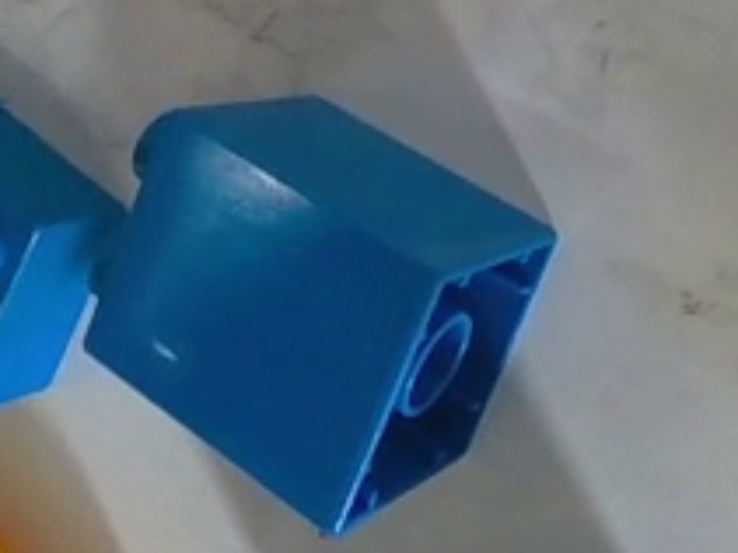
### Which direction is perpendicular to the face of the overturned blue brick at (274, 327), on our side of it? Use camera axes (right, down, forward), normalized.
[-0.47, 0.15, -0.87]

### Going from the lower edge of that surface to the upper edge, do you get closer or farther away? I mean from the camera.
Closer

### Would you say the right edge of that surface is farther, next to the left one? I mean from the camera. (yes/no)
No

